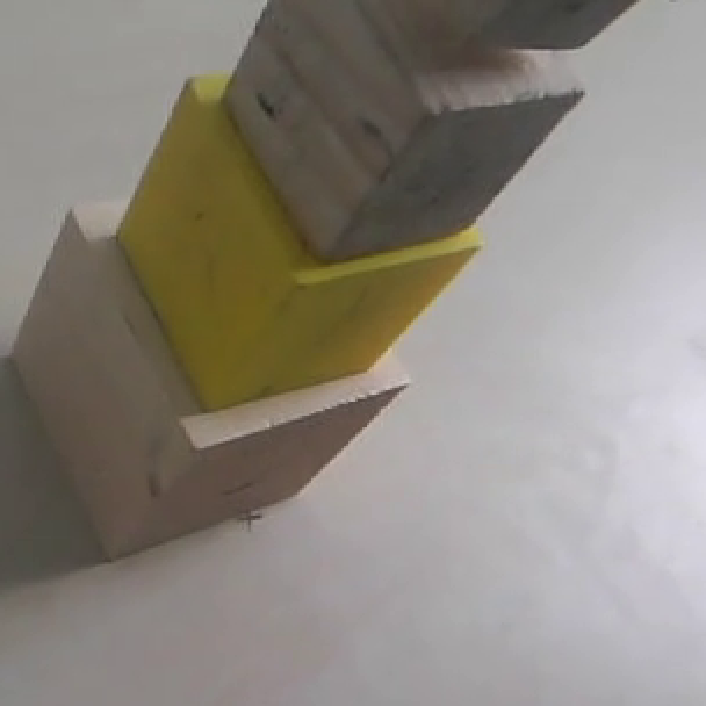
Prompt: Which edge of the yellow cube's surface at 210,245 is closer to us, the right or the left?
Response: Right

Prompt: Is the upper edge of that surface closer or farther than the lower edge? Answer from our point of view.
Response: Closer

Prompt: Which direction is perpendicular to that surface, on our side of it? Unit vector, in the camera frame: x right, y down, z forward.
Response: [-0.74, 0.18, -0.65]

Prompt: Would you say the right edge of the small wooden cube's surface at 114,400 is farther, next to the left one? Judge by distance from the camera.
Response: No

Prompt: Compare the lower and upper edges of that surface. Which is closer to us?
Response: Upper

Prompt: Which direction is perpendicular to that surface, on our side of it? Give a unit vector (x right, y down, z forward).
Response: [-0.75, 0.20, -0.63]

